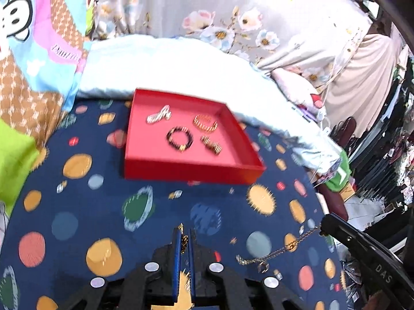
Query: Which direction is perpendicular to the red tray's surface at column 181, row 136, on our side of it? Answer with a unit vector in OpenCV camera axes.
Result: x=0.37, y=-0.69, z=-0.63
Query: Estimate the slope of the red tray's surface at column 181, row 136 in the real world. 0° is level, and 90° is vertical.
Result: 1°
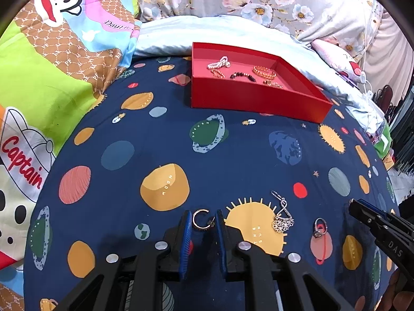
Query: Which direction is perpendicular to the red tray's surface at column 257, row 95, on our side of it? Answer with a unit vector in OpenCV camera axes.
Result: x=0.06, y=0.80, z=-0.60
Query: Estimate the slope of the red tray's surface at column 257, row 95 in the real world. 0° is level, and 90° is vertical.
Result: 89°
